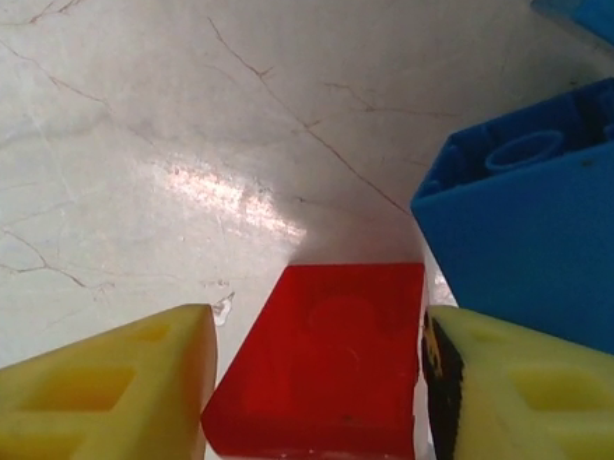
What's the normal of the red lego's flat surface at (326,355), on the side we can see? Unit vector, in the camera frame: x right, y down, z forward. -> [-0.13, -0.90, -0.42]
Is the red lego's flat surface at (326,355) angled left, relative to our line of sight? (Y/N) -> Y
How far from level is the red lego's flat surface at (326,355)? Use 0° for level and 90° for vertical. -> 88 deg
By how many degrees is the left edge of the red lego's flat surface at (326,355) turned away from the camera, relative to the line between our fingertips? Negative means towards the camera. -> 6
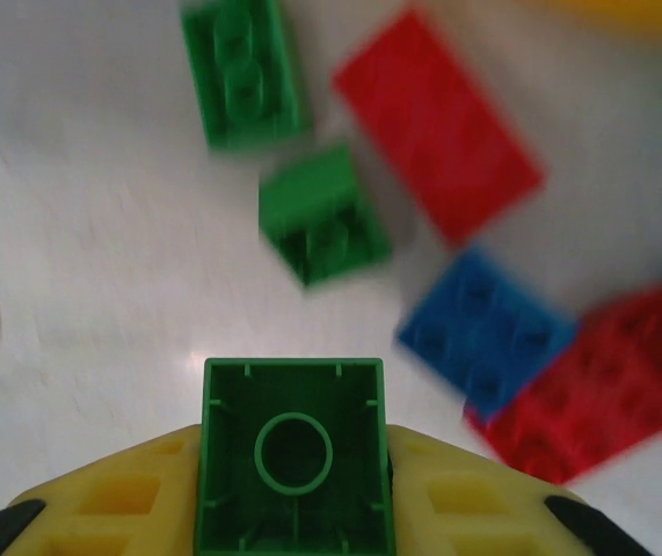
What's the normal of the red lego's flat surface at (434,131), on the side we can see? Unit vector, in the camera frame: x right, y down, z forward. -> [-0.23, 0.10, -0.97]
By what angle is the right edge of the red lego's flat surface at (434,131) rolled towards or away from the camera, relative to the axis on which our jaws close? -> 18 deg towards
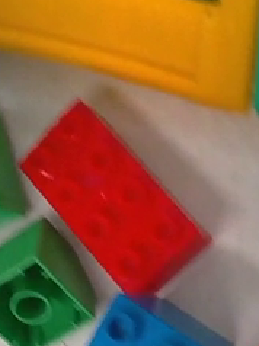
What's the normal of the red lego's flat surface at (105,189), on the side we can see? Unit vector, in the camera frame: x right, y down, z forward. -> [-0.37, -0.24, -0.90]
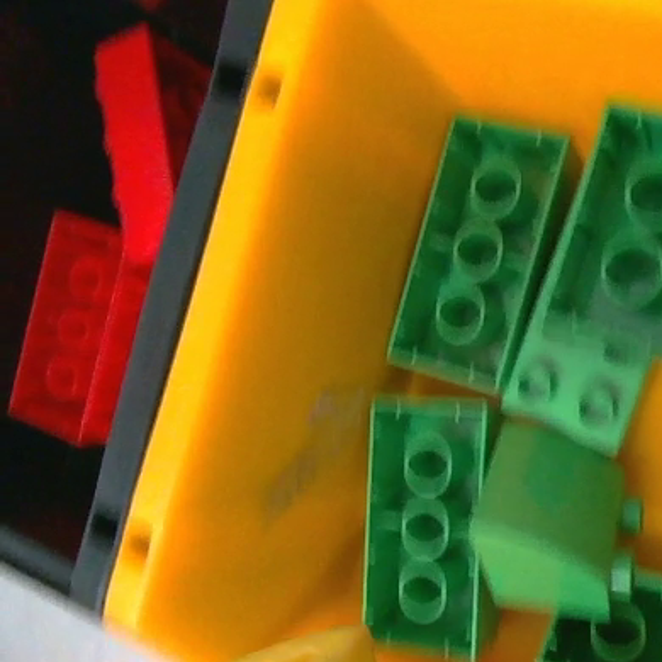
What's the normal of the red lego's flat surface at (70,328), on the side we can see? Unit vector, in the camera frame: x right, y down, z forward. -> [-0.37, -0.06, -0.93]
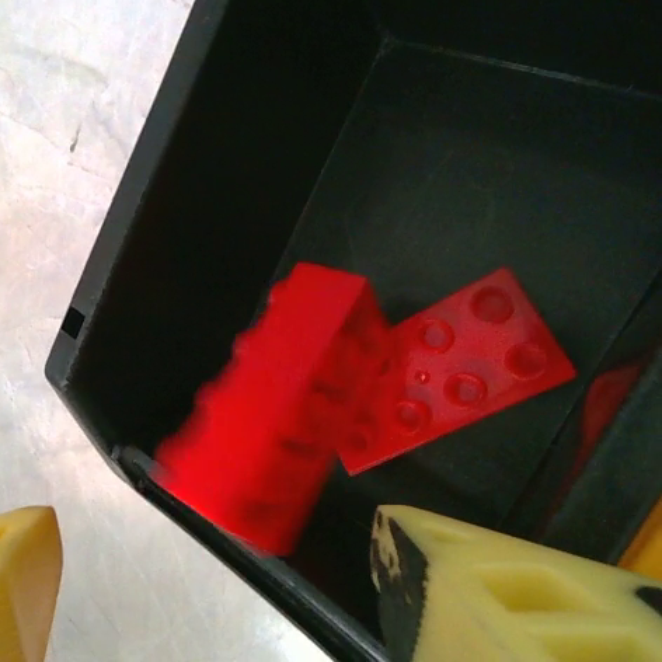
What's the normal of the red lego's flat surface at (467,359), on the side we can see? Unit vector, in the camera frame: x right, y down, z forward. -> [-0.27, -0.10, -0.96]
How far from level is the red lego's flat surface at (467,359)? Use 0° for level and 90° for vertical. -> 5 deg
